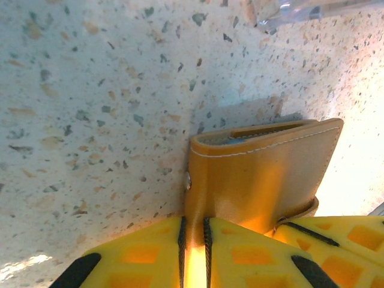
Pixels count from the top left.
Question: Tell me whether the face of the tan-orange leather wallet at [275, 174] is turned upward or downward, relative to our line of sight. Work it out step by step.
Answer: Normal (right, down, forward): (0.49, 0.39, -0.78)
Result: Down

